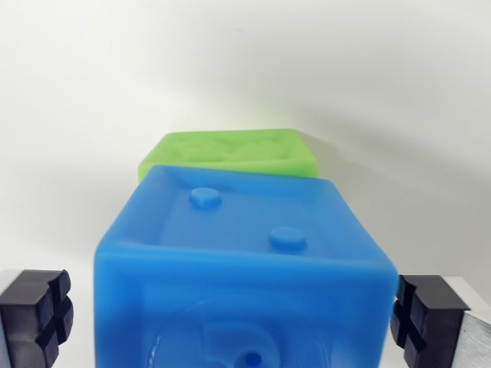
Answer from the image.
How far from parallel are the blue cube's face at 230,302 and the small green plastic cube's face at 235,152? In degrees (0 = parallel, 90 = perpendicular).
87°
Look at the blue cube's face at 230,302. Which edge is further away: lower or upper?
the lower edge
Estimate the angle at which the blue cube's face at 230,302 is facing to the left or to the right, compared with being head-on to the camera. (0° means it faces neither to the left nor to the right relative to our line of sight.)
to the right by 2°
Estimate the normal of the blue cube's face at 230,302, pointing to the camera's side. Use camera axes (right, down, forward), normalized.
x=0.06, y=0.28, z=-0.96
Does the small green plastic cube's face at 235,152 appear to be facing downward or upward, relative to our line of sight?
upward
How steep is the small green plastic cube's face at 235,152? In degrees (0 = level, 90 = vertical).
89°
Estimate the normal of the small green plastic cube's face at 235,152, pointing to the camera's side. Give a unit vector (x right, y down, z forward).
x=-0.02, y=-0.94, z=-0.33
